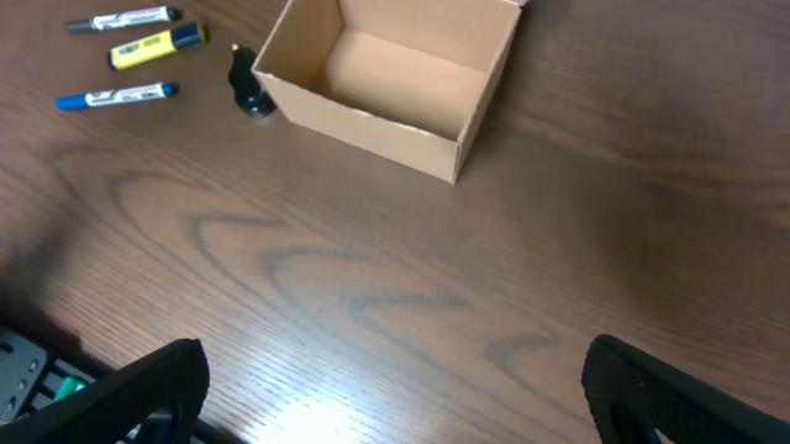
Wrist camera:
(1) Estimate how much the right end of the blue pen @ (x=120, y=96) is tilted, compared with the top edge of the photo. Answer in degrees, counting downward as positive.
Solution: -8
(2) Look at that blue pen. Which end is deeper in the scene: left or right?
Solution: the left end
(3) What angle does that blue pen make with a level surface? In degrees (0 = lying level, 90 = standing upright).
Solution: 1 degree
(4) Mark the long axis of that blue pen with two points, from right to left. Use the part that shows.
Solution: (x=177, y=88) and (x=55, y=105)
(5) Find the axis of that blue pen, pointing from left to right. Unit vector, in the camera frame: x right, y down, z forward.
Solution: (0.99, -0.09, -0.08)
